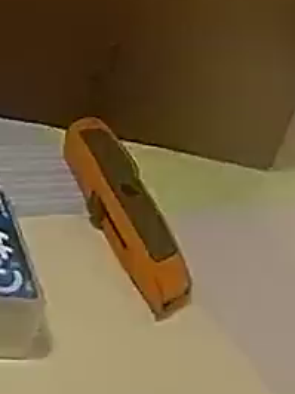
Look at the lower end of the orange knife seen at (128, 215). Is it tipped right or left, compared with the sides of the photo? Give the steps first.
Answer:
Ends: lower (178, 311); upper (76, 119)
Result: Right.
